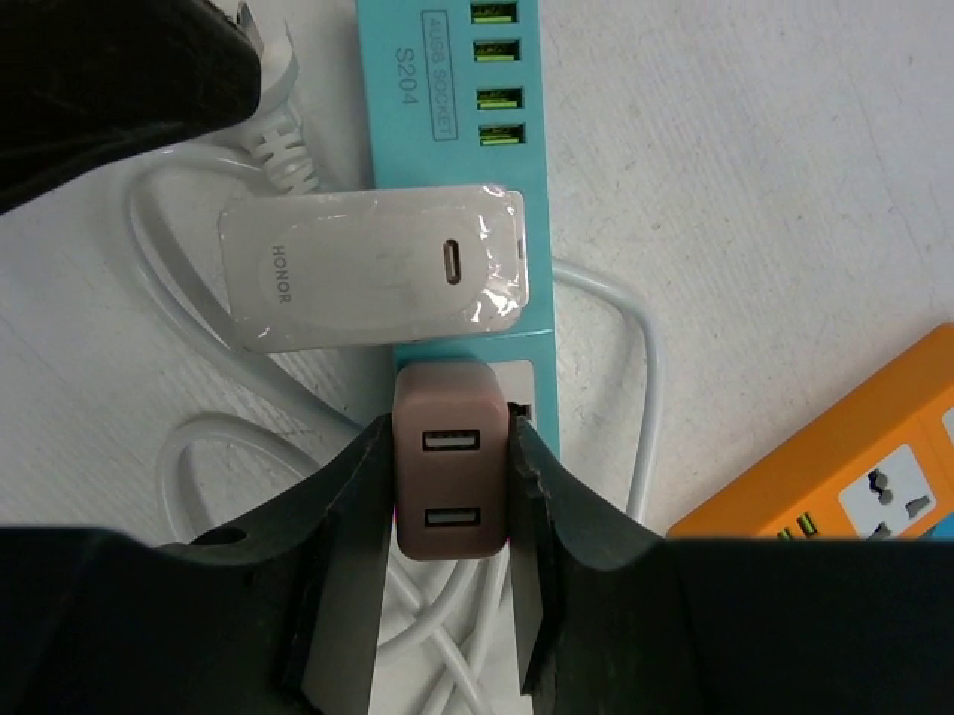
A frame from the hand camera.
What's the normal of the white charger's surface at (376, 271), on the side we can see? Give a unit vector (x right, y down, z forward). [0.19, 0.11, -0.98]
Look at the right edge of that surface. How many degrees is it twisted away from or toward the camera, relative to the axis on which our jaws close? 11 deg away from the camera
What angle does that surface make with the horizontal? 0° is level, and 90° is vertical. 6 deg
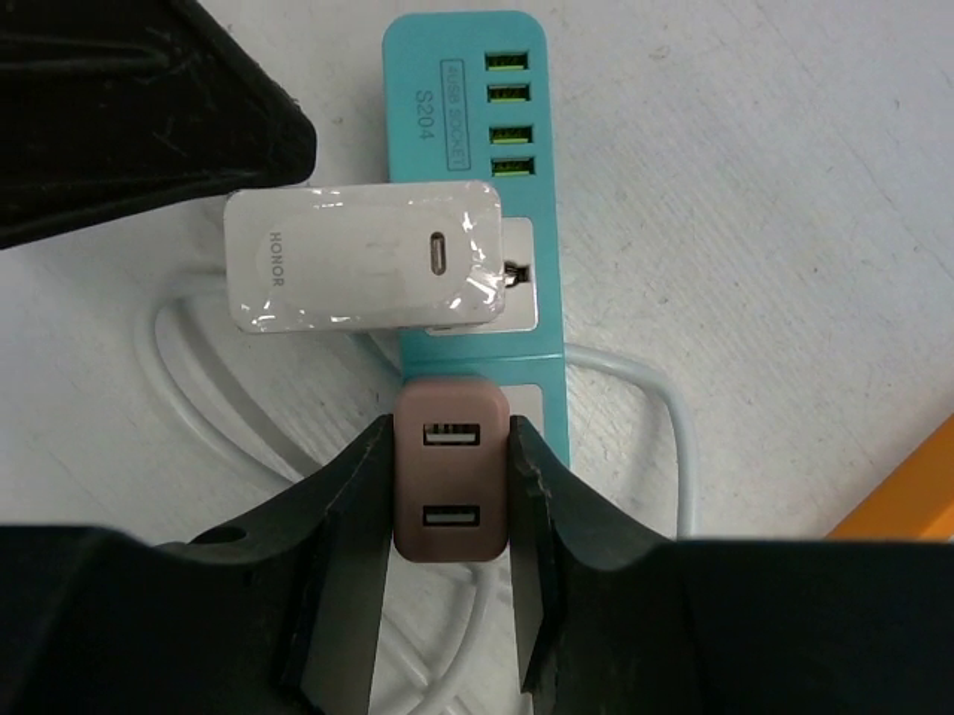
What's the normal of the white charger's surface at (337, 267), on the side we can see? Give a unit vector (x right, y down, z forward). [-0.04, 0.07, -1.00]
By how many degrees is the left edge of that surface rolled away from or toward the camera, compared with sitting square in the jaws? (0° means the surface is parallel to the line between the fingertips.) 2 deg away from the camera
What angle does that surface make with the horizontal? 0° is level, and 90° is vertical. 6 deg
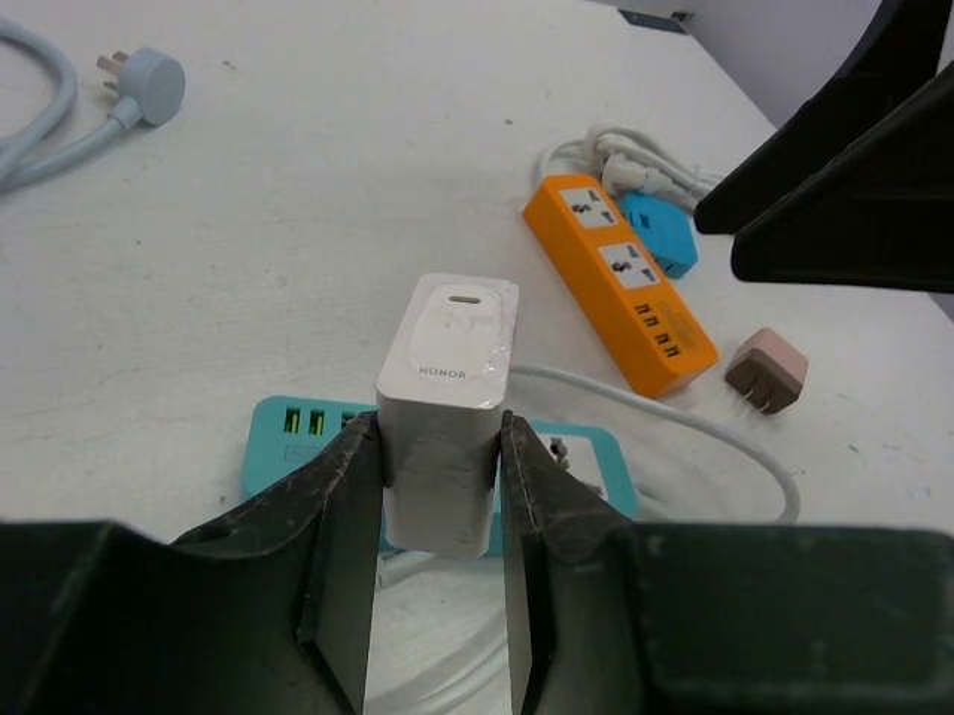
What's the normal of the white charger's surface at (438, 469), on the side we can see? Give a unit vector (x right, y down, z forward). [-0.11, 0.63, -0.77]
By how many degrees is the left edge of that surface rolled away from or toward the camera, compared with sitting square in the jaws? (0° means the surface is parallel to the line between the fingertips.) 7 deg away from the camera
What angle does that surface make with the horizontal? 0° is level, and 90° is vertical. 78 deg
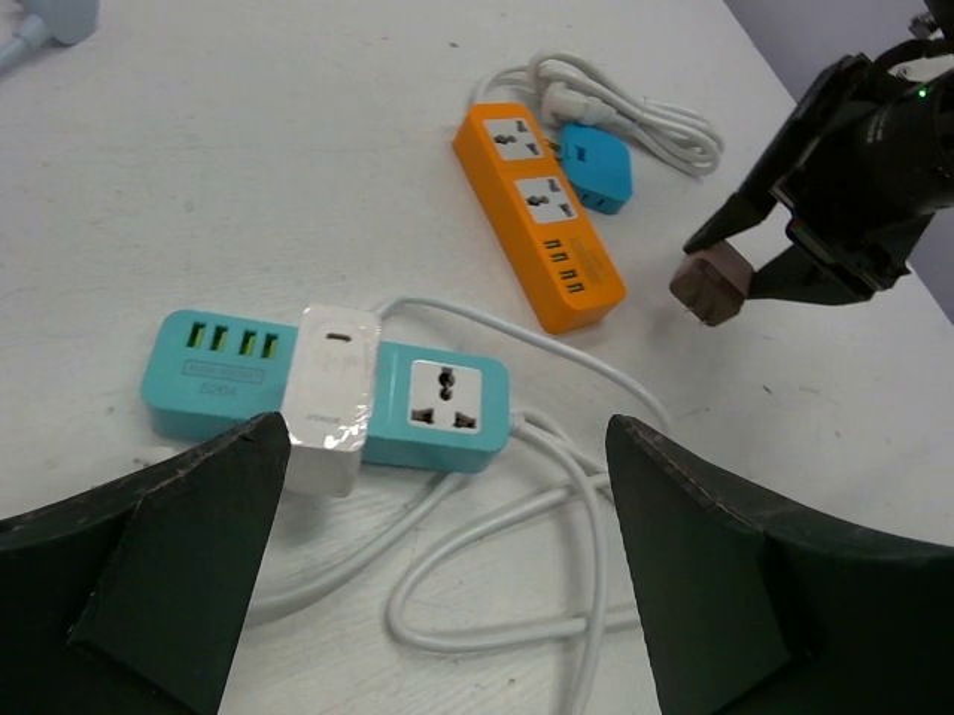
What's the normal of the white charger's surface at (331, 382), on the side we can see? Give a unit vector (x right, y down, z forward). [0.26, -0.48, -0.84]
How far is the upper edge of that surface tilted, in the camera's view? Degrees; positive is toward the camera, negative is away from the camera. -26
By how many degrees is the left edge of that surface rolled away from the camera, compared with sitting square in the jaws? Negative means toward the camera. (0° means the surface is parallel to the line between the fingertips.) -15
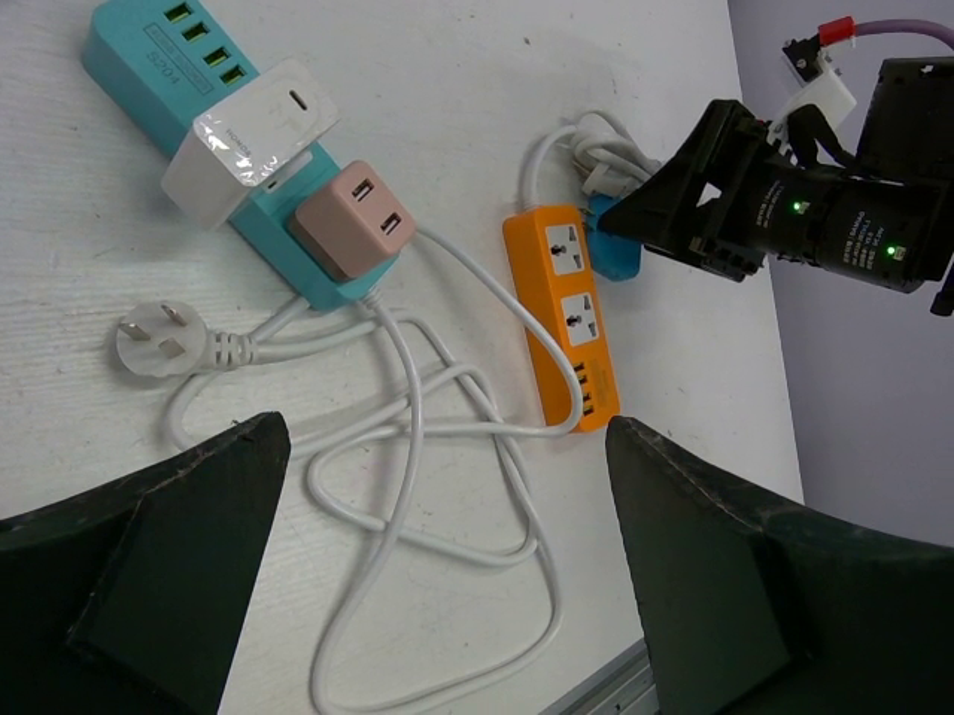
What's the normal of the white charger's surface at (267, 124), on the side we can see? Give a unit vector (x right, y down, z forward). [0.62, -0.13, -0.78]
